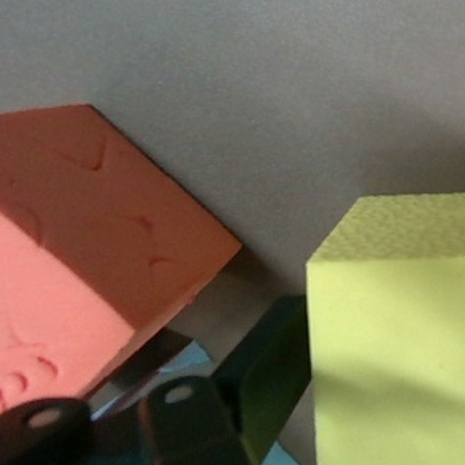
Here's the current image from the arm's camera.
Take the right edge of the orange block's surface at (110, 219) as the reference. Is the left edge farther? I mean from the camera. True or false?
false
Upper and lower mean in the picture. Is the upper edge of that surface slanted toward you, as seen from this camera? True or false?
false
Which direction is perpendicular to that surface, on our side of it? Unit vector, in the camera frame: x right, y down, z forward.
x=0.61, y=-0.67, z=-0.43
